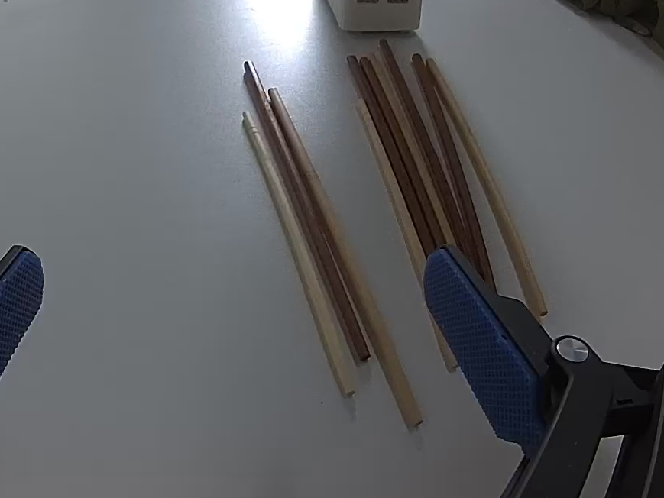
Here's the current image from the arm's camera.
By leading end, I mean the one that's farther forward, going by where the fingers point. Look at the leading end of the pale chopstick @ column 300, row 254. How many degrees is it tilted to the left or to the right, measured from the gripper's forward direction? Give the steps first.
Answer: Ends: upper column 247, row 111; lower column 352, row 395
Axis, lower to upper (right, down, forward): [-0.33, -0.77, 0.55]
Fingers: [-0.21, -0.50, 0.84]
Result: 11 degrees left.
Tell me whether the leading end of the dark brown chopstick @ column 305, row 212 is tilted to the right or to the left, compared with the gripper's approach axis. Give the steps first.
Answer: Ends: upper column 243, row 63; lower column 363, row 361
Axis, lower to upper (right, down, forward): [-0.32, -0.76, 0.56]
Fingers: [-0.21, -0.50, 0.84]
Result: Left.
